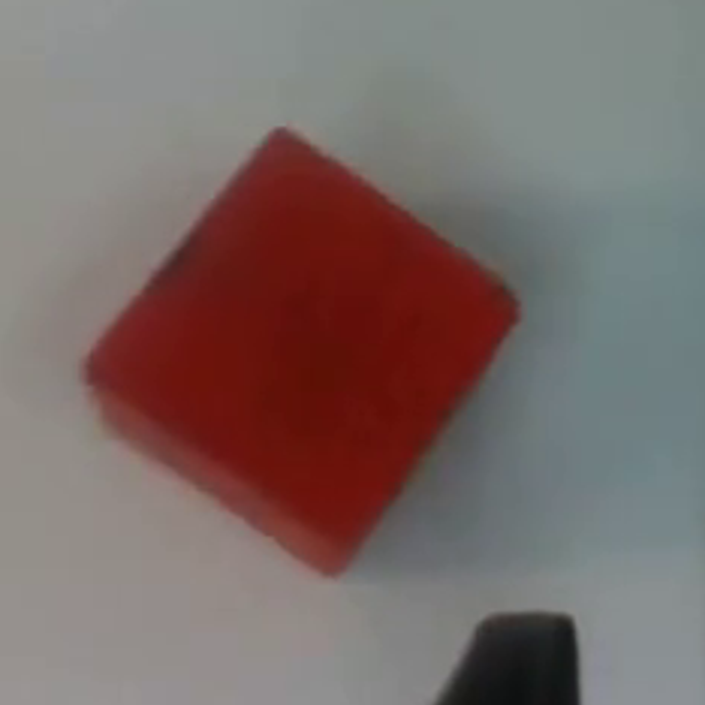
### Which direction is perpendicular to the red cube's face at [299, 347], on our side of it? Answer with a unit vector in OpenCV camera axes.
(0.05, -0.20, -0.98)

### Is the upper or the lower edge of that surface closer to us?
Lower.

